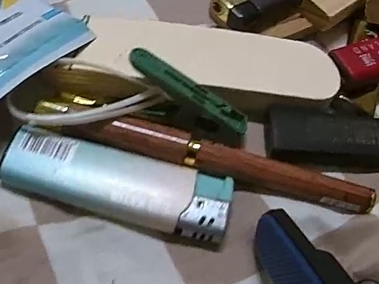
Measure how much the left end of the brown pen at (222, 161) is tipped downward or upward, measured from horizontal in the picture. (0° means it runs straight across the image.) 16° upward
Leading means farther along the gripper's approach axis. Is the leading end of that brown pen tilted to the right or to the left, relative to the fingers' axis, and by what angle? 74° to the left
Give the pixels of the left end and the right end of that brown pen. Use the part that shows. (67, 116) and (374, 203)
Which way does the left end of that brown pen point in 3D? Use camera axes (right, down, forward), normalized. [-0.96, -0.28, -0.04]
